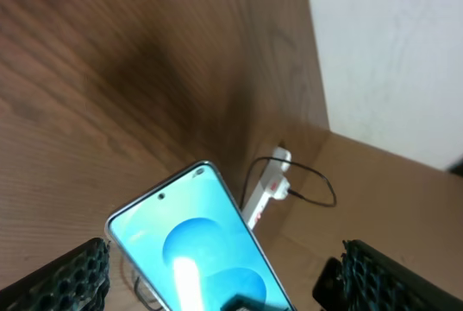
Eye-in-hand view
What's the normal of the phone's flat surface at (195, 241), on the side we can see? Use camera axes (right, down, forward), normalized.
(0.32, 0.19, -0.93)
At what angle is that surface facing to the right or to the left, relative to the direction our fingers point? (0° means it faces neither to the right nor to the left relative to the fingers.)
to the right by 18 deg
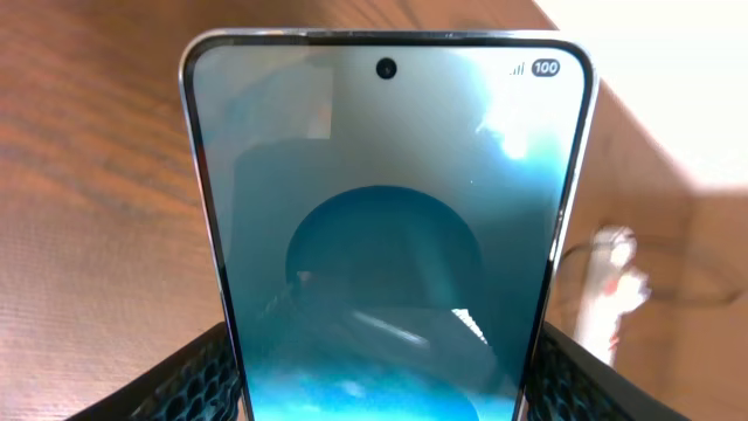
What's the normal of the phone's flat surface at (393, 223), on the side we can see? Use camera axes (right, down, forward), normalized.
(-0.02, 0.37, -0.93)
